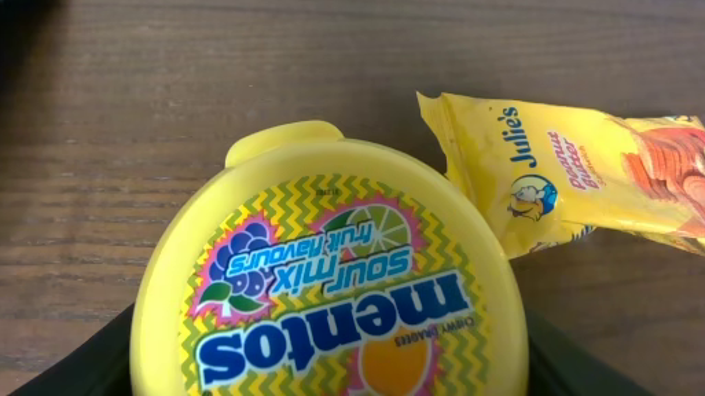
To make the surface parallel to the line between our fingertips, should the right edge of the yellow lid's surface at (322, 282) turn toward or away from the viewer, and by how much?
turn it 1° away from the viewer
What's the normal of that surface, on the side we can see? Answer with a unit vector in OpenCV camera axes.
[0.05, -0.28, -0.96]
